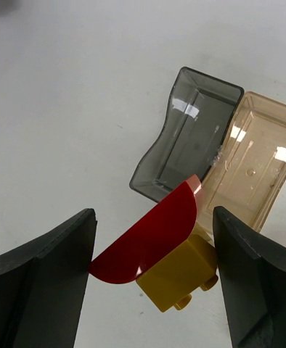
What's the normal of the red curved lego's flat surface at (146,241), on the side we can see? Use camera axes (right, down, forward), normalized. x=-0.26, y=0.08, z=-0.96
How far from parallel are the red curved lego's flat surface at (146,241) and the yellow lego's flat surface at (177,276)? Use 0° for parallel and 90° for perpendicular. 5°
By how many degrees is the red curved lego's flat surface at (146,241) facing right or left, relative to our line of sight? 15° left
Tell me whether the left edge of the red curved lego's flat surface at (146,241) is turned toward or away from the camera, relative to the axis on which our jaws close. away from the camera
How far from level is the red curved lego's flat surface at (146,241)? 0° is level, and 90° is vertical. 10°
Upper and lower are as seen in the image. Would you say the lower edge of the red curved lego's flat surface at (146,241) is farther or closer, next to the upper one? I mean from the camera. farther
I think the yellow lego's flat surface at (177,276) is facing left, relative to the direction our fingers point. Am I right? yes
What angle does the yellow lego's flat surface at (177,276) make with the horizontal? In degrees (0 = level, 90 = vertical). 15°
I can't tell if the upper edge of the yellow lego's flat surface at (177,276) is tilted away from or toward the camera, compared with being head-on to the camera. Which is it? toward the camera
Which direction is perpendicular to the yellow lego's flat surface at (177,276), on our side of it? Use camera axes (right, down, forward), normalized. x=-0.20, y=0.14, z=-0.97
